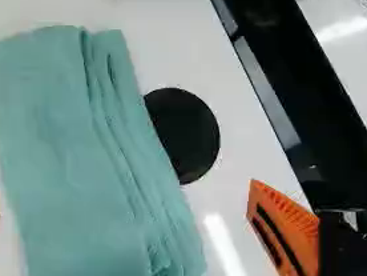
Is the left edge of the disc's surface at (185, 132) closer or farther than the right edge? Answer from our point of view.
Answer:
Closer.
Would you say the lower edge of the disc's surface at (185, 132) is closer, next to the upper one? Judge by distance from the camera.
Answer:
Yes.
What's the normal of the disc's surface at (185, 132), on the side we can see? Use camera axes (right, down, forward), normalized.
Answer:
x=0.33, y=-0.16, z=-0.93
